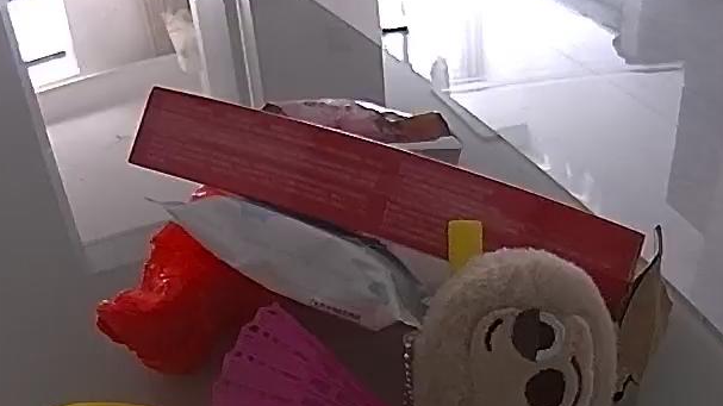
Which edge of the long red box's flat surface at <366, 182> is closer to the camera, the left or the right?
right

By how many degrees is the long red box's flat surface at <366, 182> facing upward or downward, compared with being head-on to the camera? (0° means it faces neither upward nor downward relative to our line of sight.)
10 degrees up

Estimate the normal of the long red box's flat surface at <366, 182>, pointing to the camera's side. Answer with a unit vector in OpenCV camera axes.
x=-0.19, y=-0.15, z=-0.97

